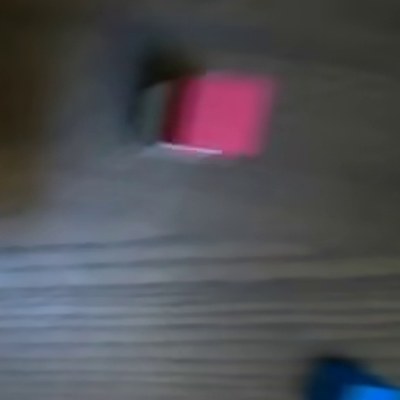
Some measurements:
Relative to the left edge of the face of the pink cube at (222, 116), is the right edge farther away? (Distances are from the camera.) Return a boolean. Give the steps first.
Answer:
Normal (right, down, forward): [0.40, 0.12, -0.91]
Result: True
